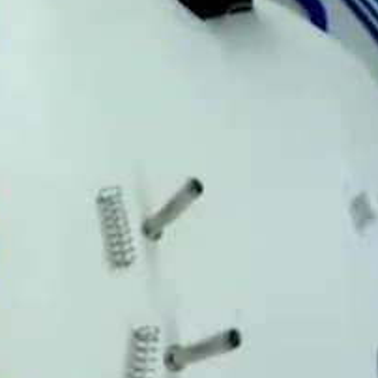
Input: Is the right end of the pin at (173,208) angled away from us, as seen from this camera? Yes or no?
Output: no
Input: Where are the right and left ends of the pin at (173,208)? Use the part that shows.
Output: (199,181) and (145,234)
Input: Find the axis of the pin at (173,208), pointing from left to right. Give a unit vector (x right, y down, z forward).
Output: x=0.55, y=-0.52, z=-0.65
